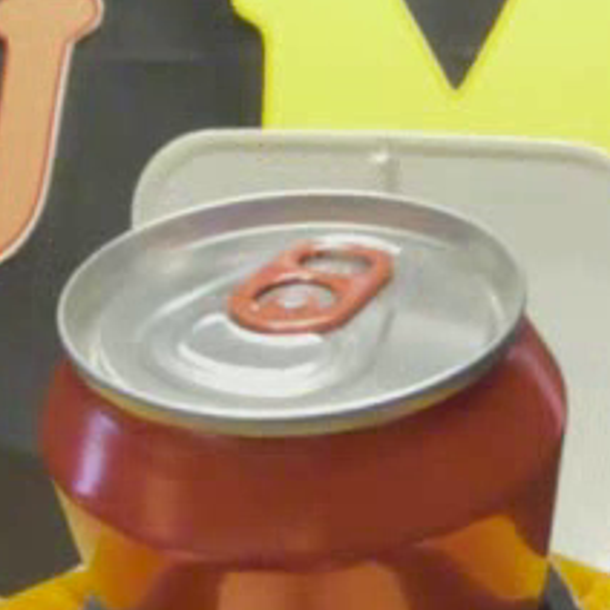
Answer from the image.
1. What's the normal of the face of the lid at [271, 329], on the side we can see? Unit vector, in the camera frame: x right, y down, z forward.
[-0.06, -0.78, -0.62]
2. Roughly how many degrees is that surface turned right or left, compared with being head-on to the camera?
Left by 7°
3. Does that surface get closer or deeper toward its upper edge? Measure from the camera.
Deeper
